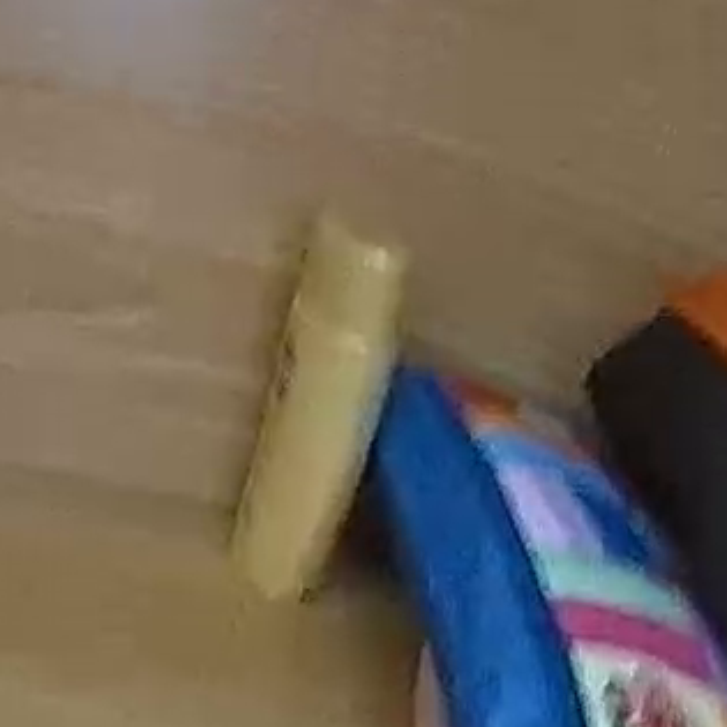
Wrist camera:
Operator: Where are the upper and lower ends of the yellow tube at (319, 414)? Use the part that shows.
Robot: (366, 230) and (264, 597)
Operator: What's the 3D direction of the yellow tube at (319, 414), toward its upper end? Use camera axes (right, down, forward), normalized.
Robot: [0.29, -0.90, -0.31]
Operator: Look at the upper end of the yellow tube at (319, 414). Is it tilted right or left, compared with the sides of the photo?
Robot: right
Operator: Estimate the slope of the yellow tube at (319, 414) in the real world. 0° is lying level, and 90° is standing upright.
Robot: 88°
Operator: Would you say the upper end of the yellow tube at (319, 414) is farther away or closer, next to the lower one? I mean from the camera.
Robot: closer
